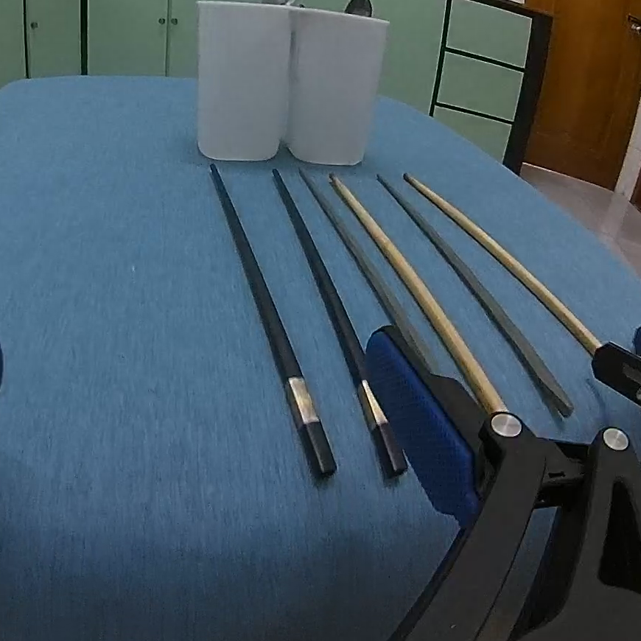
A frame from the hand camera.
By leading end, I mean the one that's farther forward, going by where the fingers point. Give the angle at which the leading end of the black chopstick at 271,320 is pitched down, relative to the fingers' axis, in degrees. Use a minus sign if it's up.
-12
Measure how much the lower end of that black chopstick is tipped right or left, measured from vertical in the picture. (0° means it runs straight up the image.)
20° right
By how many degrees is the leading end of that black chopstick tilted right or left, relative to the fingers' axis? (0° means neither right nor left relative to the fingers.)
5° left
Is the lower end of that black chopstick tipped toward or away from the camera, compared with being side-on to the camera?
Toward
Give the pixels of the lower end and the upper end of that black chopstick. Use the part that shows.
326,476 and 211,164
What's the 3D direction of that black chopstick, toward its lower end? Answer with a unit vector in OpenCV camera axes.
[0.33, 0.66, -0.67]
